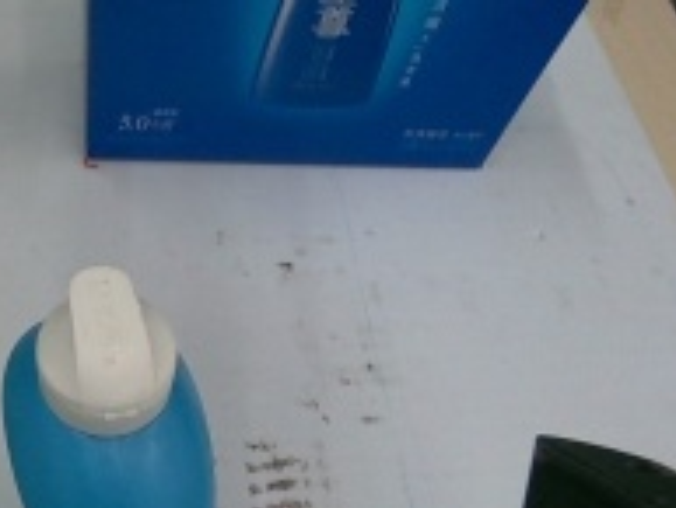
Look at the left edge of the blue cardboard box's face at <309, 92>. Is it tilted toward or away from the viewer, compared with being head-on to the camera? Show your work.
Normal (right, down, forward): [0.16, 0.77, -0.61]
Result: Toward the viewer.

